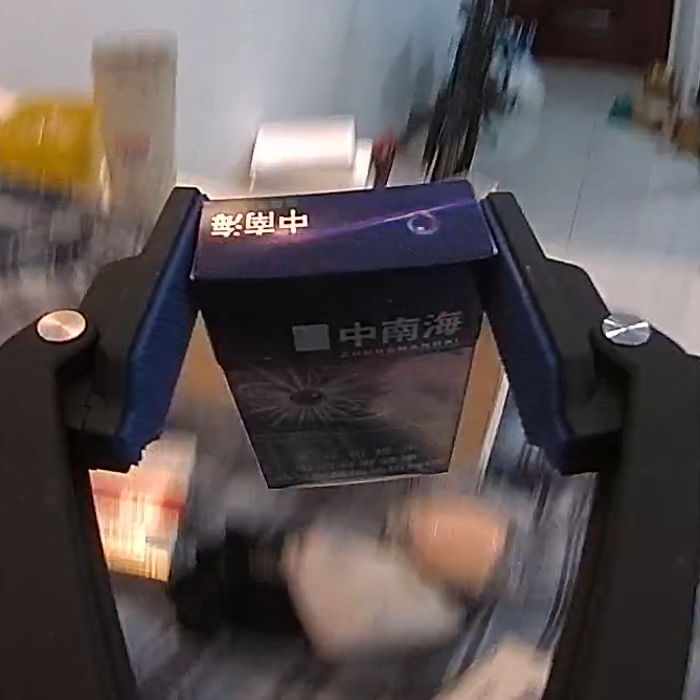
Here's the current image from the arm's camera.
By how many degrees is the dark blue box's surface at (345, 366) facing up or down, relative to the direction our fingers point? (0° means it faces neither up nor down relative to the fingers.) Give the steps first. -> Normal (right, down, forward): [0.08, 0.78, -0.62]
Fingers: [-0.02, -0.68, 0.74]
Result: 9° down
